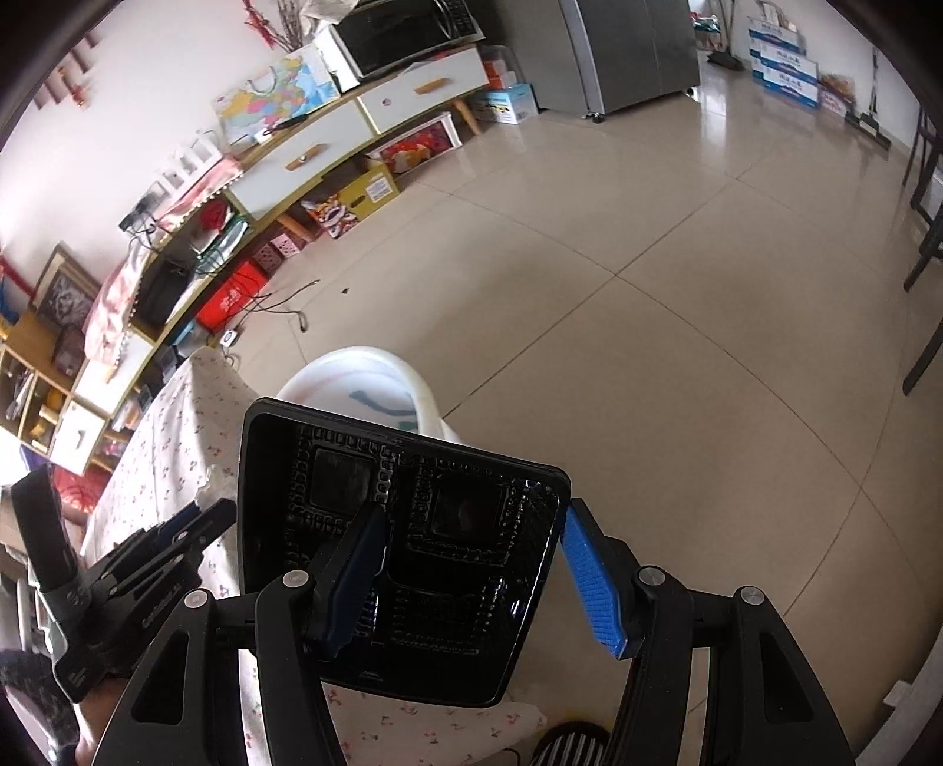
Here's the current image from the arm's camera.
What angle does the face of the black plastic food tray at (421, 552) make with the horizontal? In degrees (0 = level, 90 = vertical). 34 degrees.
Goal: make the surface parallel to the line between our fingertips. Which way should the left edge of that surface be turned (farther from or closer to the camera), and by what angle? Turn it farther from the camera by 4 degrees.
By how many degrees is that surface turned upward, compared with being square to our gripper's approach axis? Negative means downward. 15
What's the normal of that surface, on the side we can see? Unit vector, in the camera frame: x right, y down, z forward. x=0.07, y=-0.08, z=-0.99
